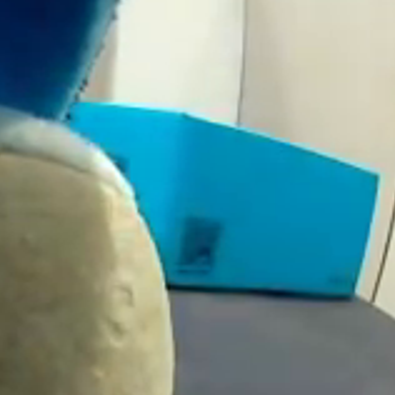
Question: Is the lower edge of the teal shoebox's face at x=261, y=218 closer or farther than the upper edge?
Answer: Farther

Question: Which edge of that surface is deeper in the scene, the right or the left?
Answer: Right

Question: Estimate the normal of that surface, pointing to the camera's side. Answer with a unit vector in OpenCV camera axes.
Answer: (0.58, 0.22, -0.78)

